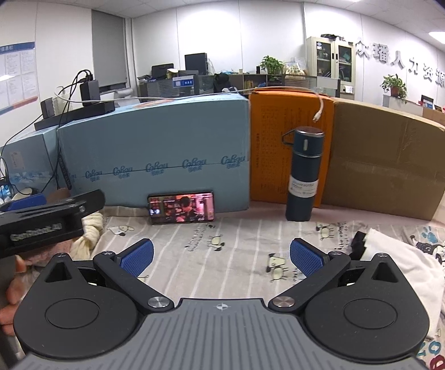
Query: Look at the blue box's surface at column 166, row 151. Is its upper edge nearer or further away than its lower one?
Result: Nearer
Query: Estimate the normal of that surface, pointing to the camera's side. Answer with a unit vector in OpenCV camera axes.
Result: x=0.05, y=0.49, z=-0.87
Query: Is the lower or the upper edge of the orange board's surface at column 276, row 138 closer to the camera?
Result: The upper edge
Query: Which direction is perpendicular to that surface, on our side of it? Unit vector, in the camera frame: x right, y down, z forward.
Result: x=-0.29, y=0.46, z=-0.84
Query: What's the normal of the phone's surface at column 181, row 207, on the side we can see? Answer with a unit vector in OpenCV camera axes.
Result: x=0.06, y=0.15, z=-0.99
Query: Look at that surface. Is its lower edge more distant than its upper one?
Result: Yep
